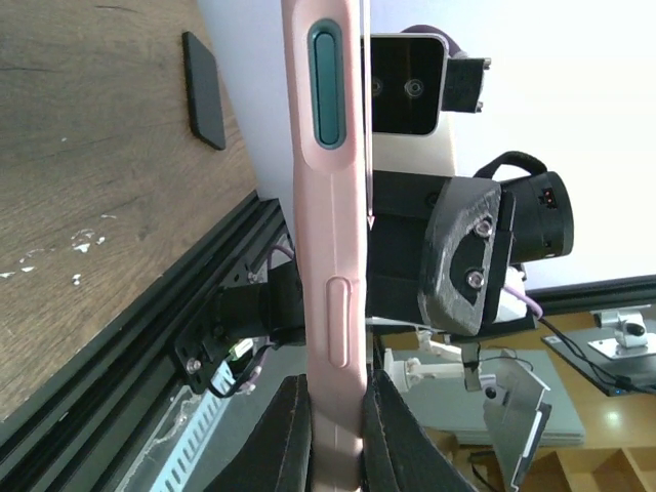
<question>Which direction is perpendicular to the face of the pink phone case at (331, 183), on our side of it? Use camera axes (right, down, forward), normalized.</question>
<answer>(-0.05, 0.21, -0.98)</answer>
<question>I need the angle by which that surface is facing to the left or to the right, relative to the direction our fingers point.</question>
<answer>to the left by 2°</answer>
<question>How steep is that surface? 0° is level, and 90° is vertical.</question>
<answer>81°</answer>
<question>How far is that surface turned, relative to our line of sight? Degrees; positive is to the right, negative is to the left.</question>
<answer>-3</answer>
